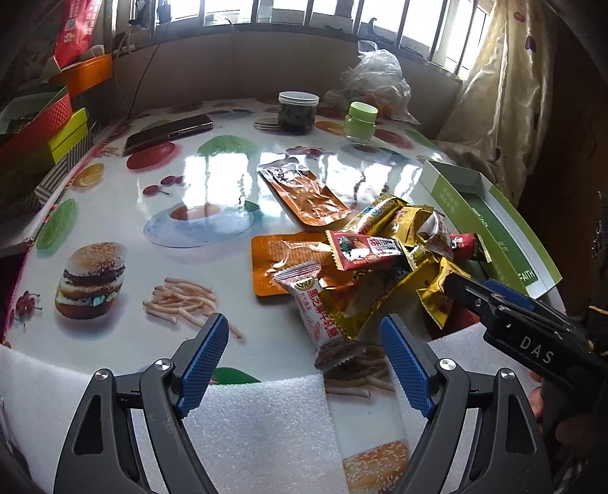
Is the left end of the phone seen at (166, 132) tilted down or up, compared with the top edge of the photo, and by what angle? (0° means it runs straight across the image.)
Down by 17°
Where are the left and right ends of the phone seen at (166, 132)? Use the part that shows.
(121, 148) and (212, 120)
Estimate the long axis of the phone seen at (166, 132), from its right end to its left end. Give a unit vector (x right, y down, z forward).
(-0.84, 0.34, -0.42)
